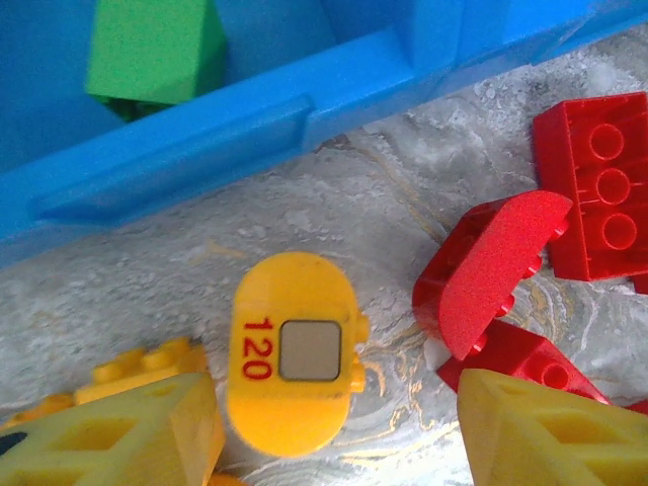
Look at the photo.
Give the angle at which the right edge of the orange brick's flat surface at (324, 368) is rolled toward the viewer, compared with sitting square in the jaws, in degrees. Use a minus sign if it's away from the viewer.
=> -3
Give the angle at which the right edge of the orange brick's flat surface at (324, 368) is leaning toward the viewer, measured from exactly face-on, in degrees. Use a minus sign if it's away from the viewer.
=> -2
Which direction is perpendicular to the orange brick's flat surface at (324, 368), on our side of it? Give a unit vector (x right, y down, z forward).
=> (0.03, -0.02, -1.00)
